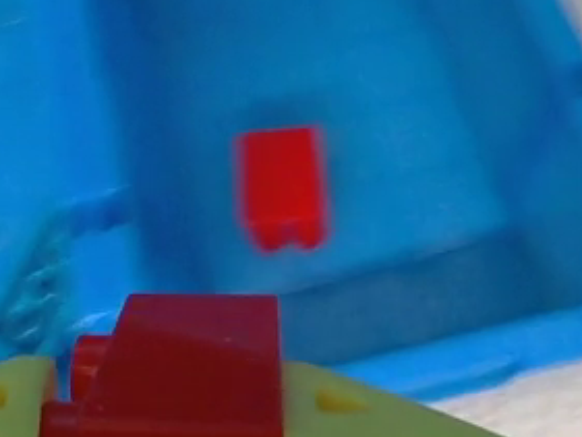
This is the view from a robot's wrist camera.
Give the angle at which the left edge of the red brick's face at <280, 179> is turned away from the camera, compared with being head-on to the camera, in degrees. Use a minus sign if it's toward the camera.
6
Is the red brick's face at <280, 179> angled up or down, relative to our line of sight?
Up.
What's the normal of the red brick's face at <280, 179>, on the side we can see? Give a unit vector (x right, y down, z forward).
x=-0.09, y=-0.29, z=-0.95
